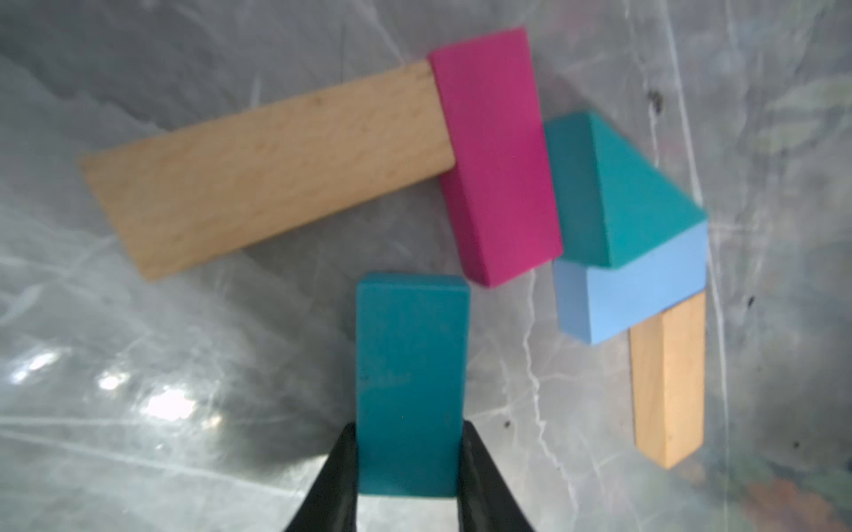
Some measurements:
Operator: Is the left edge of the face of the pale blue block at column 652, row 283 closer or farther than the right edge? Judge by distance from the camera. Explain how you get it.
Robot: Normal (right, down, forward): [0.30, 0.24, -0.92]
Result: Closer
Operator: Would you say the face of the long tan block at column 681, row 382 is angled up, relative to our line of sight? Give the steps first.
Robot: Normal (right, down, forward): [0.34, 0.18, -0.92]
Result: No
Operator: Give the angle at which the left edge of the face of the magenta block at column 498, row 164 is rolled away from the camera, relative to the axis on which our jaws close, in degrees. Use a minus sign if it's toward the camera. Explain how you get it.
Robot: Normal (right, down, forward): [0.32, 0.21, -0.93]
Line between the fingertips: [1.00, 0.00, 0.03]
Result: -16
